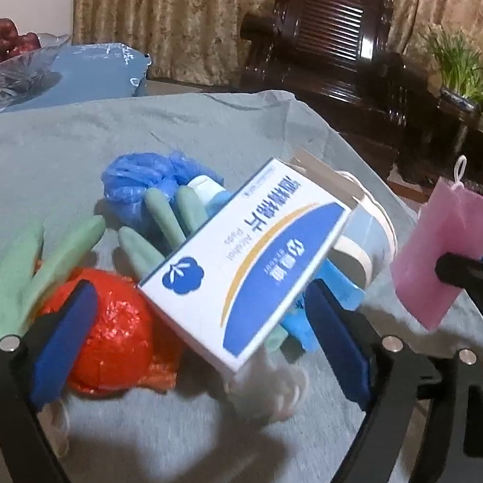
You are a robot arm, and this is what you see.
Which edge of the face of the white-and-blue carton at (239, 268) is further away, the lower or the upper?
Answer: upper
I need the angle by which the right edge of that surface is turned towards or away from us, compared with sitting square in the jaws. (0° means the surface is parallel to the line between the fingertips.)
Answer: 1 degree towards
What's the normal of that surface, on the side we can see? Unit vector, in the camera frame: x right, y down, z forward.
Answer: (0.10, -0.48, -0.87)
